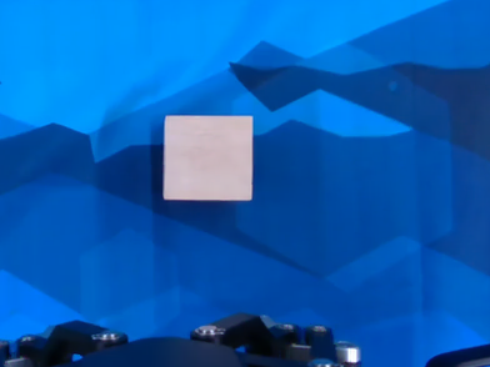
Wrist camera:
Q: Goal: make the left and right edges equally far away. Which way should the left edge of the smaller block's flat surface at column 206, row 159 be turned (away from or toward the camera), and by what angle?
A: Turn it away from the camera by 1°
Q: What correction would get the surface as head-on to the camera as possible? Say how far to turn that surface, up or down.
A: 0°
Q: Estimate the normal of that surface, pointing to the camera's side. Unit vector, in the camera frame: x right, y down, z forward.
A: [0.08, 0.05, -1.00]
